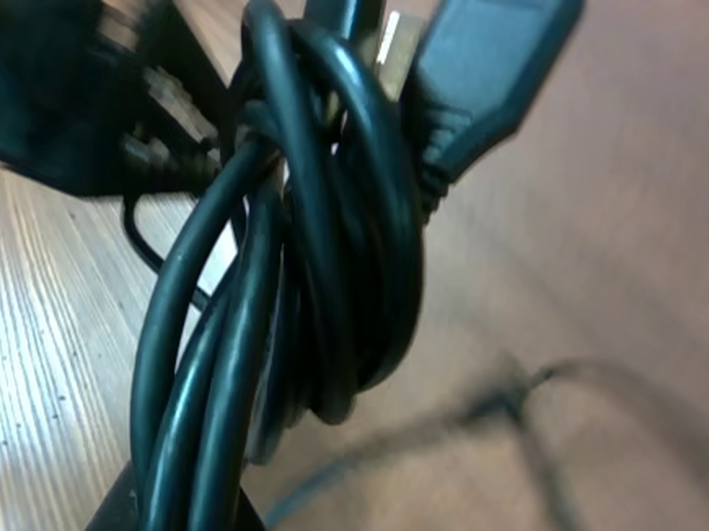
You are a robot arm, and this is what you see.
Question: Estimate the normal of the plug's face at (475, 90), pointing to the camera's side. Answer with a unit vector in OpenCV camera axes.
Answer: x=-0.32, y=0.05, z=-0.95

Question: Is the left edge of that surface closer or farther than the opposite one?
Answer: farther

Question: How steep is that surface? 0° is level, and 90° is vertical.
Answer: 34 deg

